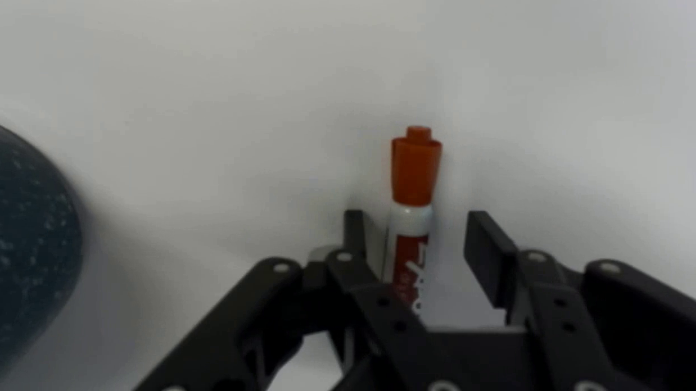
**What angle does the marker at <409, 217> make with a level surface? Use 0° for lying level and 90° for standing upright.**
1°

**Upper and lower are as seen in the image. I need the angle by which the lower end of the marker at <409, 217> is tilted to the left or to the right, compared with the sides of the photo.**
5° left

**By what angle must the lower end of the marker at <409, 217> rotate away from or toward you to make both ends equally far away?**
turn it 21° toward me

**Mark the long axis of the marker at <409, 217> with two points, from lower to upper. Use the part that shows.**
<401, 311> and <418, 126>

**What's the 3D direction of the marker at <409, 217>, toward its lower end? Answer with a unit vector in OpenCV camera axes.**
(-0.04, 0.95, 0.30)

